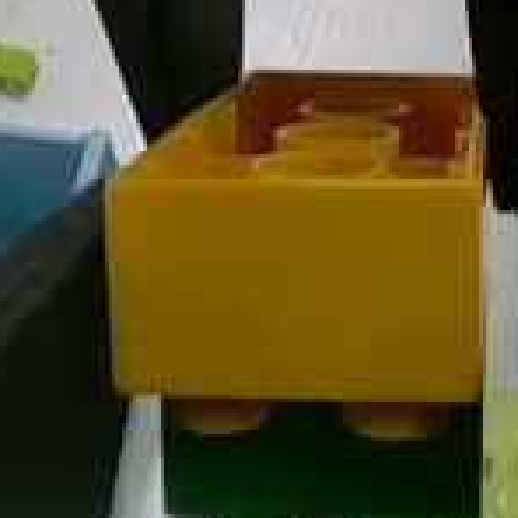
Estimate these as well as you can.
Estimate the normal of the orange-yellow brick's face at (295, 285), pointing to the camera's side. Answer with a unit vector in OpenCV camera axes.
[-0.17, 0.32, -0.93]
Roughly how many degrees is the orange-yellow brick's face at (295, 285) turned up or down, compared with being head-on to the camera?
down by 20°
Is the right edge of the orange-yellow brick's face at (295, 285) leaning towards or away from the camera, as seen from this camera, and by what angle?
towards the camera by 9°
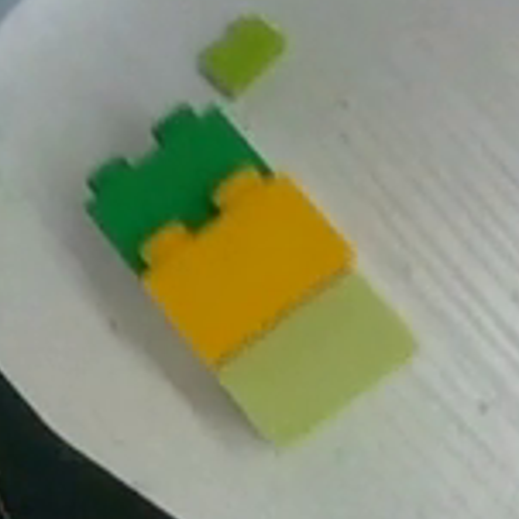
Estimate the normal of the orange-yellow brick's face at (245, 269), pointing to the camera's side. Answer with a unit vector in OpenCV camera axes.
[-0.01, -0.08, -1.00]
